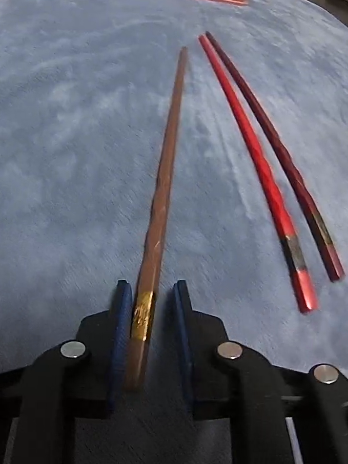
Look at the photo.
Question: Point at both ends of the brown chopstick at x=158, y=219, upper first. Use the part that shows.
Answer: x=183, y=47 and x=130, y=390

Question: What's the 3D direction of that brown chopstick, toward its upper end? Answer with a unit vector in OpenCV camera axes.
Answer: [0.10, -0.86, 0.50]

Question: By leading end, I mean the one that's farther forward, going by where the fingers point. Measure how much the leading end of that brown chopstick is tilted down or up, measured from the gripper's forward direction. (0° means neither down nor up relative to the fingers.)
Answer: 41 deg up

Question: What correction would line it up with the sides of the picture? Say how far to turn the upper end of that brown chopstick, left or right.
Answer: turn it 9 deg left

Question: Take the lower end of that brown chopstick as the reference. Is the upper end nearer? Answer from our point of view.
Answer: no

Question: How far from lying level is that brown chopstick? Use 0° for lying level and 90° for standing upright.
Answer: 0 deg

